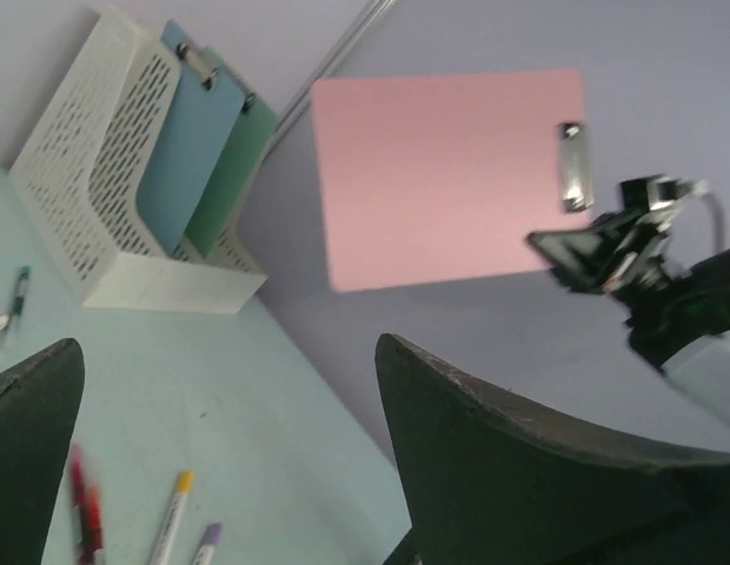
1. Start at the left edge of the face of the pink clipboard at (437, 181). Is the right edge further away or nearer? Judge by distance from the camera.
Further away.
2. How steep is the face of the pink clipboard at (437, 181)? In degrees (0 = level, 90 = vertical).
64°.
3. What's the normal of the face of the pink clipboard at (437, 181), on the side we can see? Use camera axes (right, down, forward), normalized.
x=0.35, y=-0.02, z=-0.94
